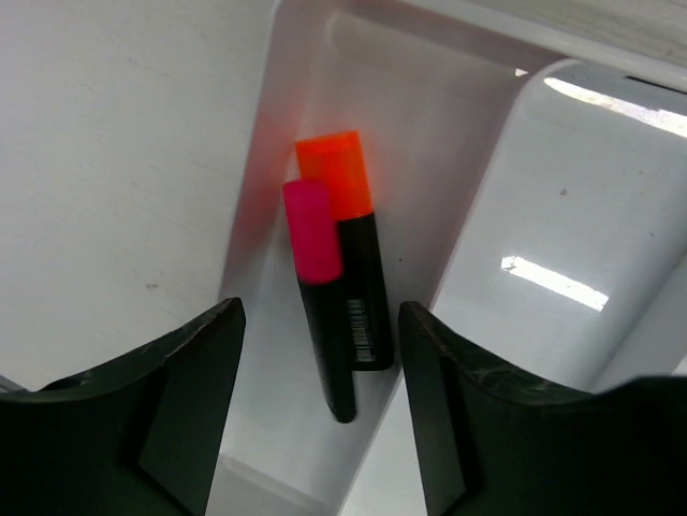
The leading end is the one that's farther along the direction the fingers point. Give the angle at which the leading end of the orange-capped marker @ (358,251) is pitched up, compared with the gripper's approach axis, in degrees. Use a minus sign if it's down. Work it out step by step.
Ends: upper (336,133); lower (380,369)
Axis, lower to upper (right, down, forward): (-0.19, -0.93, -0.32)
Fingers: (0.00, -0.77, 0.64)
Result: 59
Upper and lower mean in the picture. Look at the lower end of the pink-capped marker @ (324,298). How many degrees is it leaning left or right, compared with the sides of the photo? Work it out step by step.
Ends: lower (346,422); upper (303,178)
Result: 10 degrees right
